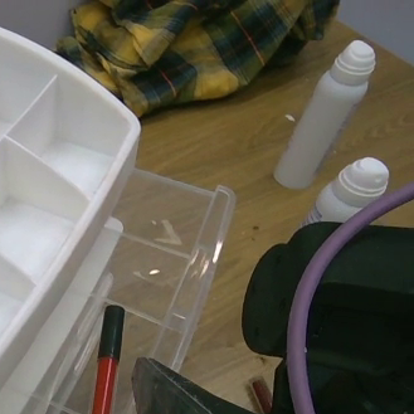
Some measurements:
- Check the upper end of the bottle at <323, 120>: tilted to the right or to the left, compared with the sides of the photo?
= right
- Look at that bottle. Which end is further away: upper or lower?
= lower
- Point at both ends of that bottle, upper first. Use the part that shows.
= <367, 42> and <287, 187>
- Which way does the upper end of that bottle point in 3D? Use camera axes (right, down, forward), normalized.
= x=0.24, y=-0.70, z=-0.67
